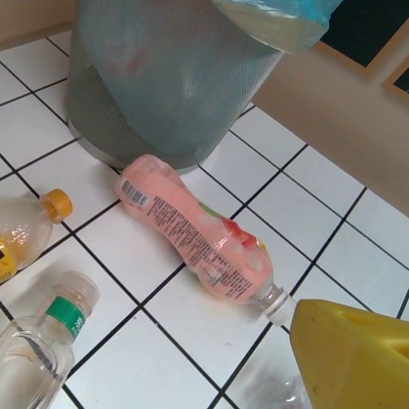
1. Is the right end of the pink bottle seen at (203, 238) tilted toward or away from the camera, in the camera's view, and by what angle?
toward by 2 deg
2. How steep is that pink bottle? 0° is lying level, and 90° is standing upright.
3 deg
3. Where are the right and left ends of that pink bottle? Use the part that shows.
(288, 322) and (129, 165)
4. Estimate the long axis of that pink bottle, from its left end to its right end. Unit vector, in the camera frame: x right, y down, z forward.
x=0.71, y=0.70, z=-0.09
